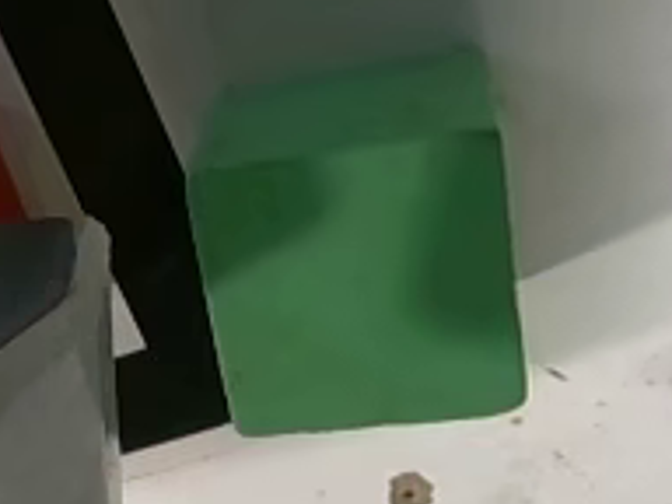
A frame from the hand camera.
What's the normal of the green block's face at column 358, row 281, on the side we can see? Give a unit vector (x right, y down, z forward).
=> (-0.12, 0.38, -0.92)
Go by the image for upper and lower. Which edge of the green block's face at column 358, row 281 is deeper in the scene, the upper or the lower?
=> the lower edge
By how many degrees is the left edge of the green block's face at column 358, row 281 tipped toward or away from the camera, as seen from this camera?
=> away from the camera by 6 deg
